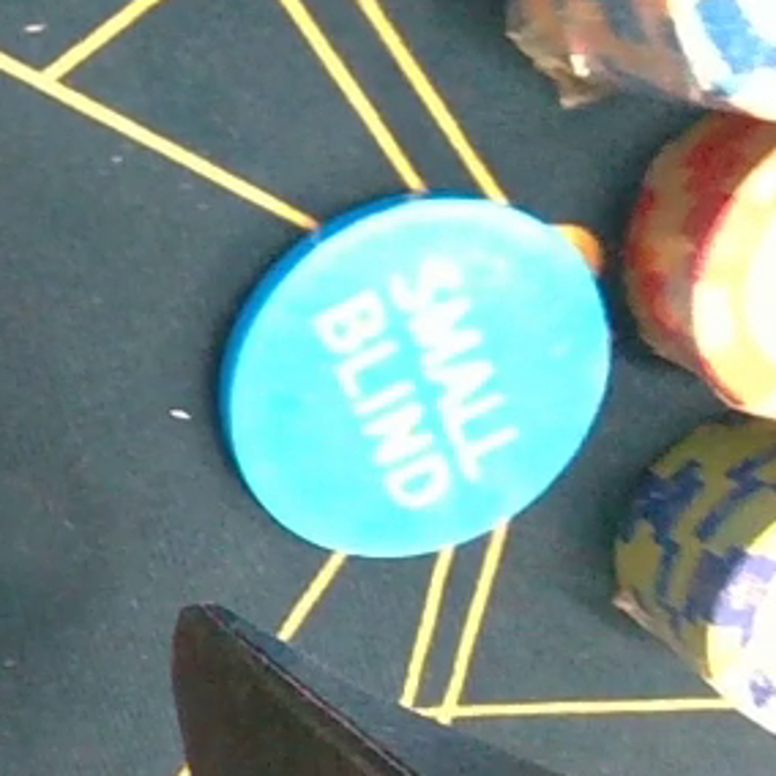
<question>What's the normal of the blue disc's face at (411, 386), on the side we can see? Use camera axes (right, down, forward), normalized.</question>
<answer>[0.36, 0.36, -0.86]</answer>
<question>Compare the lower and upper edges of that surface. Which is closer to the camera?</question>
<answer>upper</answer>
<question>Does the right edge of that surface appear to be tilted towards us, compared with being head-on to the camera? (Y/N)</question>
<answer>N</answer>
